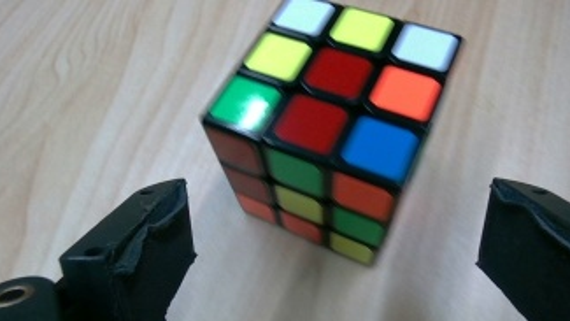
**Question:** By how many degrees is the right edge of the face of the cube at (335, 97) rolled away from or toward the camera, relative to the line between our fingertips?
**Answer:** Toward the camera by 3 deg

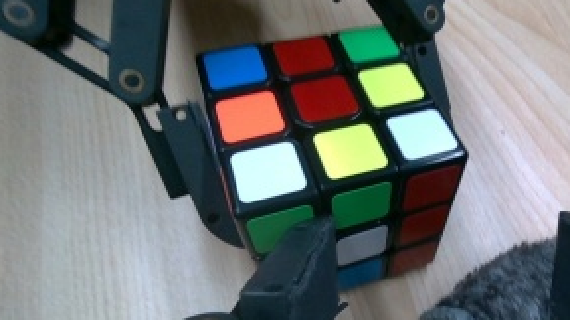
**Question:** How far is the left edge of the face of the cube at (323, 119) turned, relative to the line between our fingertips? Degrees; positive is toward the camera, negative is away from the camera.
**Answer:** 6

